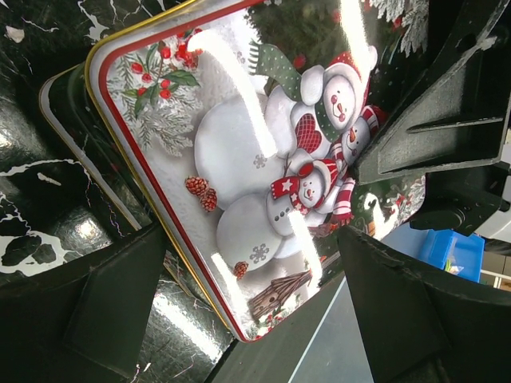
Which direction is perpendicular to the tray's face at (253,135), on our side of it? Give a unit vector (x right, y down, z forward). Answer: (0.55, 0.28, -0.79)
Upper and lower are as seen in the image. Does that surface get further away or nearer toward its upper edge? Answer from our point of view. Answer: Nearer.
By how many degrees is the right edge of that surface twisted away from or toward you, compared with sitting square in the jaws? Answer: 33° away.
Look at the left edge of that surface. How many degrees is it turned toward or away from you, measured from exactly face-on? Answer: 33° toward.
